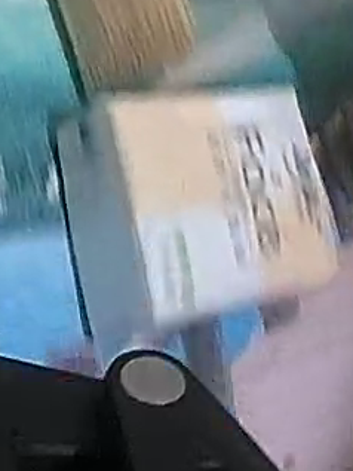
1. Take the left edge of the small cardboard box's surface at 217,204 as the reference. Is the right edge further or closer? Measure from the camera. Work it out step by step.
Normal (right, down, forward): (0.62, -0.31, -0.72)
Result: further
